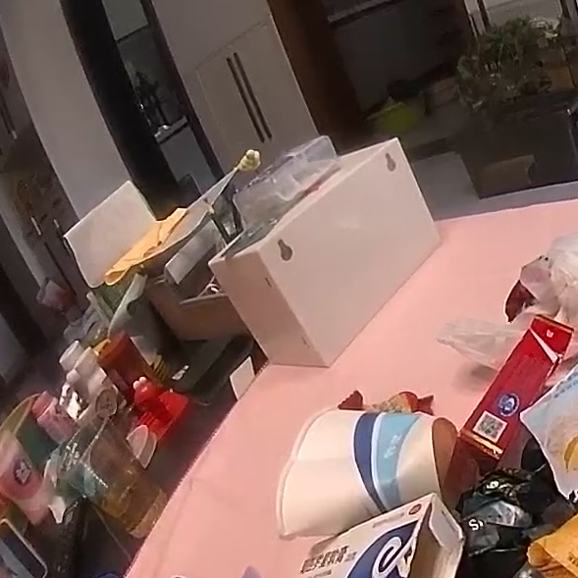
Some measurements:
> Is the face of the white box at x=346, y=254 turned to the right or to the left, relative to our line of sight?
To the right
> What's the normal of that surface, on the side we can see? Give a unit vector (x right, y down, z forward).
x=0.55, y=-0.06, z=-0.84
